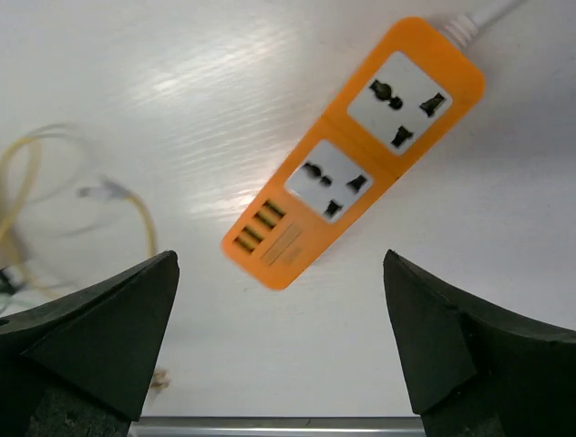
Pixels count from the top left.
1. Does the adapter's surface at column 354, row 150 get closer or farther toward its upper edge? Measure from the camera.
Closer
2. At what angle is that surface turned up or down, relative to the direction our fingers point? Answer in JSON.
{"direction": "up", "degrees": 25}
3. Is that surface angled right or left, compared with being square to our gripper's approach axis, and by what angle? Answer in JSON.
{"direction": "left", "degrees": 14}
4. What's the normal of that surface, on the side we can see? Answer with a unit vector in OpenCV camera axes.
x=-0.24, y=0.43, z=-0.87
